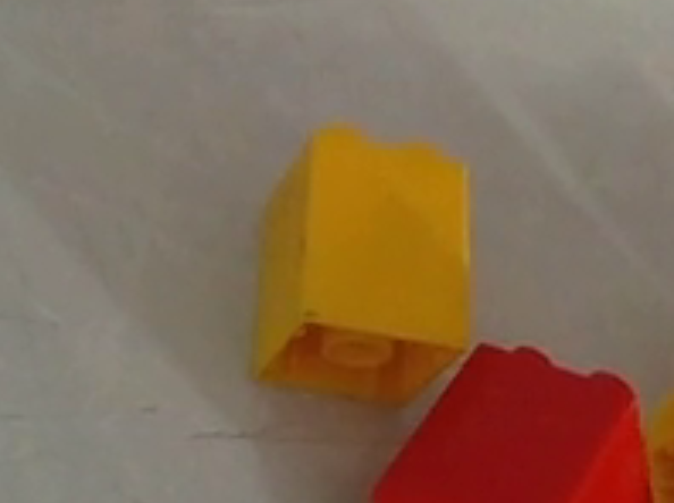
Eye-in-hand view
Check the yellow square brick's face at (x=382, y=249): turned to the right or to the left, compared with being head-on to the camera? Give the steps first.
Normal (right, down, forward): [0.32, -0.41, -0.85]
Result: right
